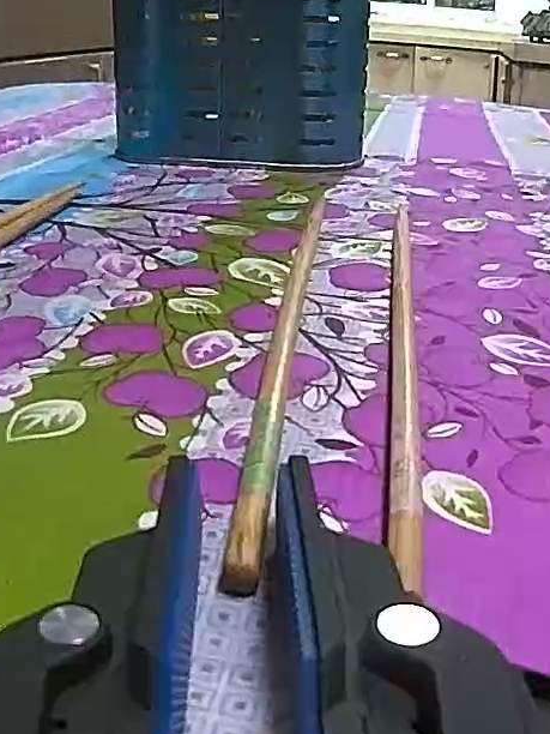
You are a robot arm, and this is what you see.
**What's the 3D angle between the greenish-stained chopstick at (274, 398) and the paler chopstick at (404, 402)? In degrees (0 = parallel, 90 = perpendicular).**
3°.

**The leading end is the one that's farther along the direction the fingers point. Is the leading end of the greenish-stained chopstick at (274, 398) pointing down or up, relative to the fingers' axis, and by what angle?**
8° up.

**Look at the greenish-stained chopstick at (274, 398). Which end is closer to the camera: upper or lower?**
Lower.

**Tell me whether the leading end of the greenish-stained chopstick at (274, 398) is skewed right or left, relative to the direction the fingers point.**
Right.

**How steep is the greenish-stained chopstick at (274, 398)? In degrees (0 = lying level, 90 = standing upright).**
0°.

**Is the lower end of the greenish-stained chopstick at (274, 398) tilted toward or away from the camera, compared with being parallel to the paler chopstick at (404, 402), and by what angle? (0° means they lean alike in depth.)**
0°.

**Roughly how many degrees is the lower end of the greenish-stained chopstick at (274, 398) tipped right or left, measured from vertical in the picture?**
12° left.

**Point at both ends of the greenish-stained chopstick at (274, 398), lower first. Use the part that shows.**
(231, 595) and (313, 200)

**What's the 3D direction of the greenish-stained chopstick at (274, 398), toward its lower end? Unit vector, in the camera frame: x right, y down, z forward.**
(-0.10, 0.45, -0.89)

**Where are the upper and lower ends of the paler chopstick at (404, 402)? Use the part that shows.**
(398, 202) and (401, 601)

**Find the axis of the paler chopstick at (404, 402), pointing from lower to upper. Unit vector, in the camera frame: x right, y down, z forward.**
(0.15, -0.44, 0.88)

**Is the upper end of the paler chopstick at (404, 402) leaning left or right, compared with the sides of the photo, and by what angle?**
0°.

